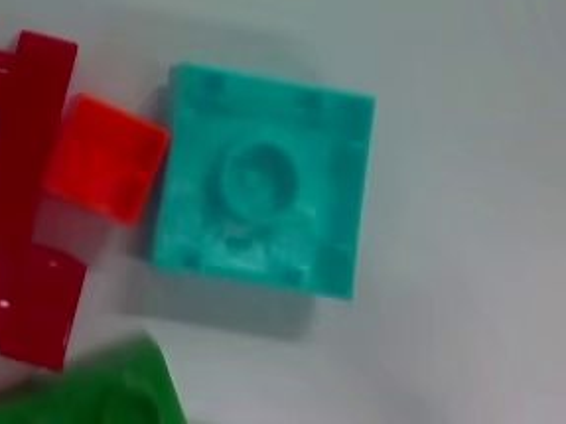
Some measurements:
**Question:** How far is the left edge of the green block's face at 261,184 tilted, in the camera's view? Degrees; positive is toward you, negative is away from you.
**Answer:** 15

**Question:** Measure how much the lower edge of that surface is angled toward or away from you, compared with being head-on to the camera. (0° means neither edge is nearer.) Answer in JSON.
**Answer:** {"direction": "away", "degrees": 3}

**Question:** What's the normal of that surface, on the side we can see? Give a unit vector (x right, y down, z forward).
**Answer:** [0.28, 0.07, -0.96]

